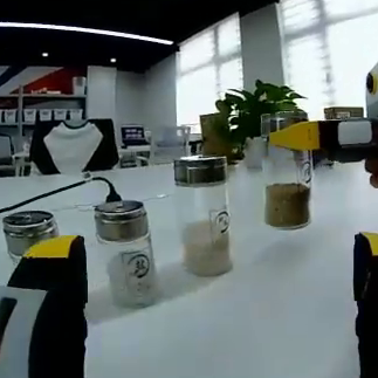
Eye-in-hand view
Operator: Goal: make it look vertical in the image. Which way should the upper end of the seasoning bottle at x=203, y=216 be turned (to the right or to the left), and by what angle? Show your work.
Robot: Ends: upper x=198, y=156; lower x=209, y=276
Result: turn it 5° right
